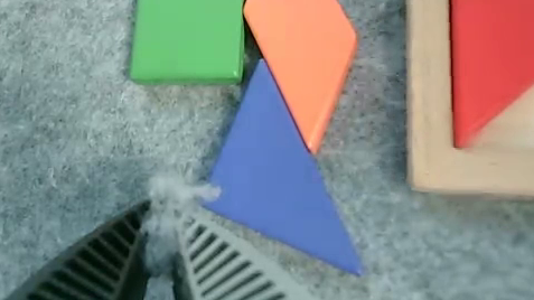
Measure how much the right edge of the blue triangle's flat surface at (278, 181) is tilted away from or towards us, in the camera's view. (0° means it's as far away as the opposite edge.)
9 deg towards.
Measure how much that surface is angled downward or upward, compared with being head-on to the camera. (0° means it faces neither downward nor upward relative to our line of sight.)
6 deg up.
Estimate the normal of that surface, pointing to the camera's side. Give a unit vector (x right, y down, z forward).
(-0.18, -0.16, -0.97)
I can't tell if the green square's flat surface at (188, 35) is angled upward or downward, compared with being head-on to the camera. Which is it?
Up.
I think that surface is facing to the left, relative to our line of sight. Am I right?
Yes.
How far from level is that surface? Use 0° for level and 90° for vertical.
1 deg.
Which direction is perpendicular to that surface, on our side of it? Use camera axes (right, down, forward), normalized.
(-0.18, -0.17, -0.97)
